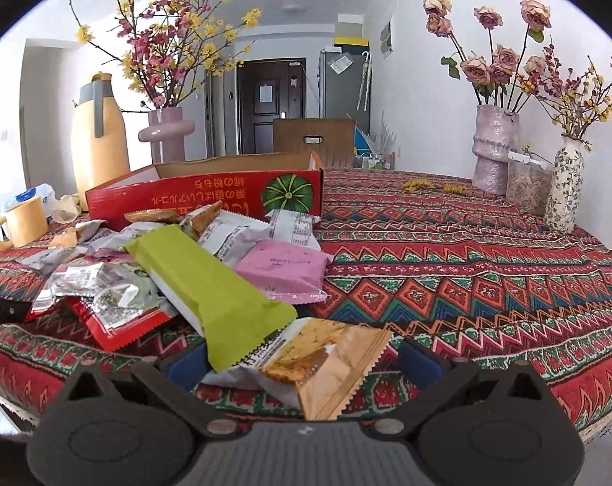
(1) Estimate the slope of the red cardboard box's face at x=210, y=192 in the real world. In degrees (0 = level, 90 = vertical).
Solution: 88 degrees
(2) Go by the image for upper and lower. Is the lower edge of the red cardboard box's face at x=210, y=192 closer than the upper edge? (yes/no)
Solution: no
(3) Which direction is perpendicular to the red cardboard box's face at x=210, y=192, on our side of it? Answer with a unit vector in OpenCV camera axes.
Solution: x=0.01, y=0.42, z=-0.91
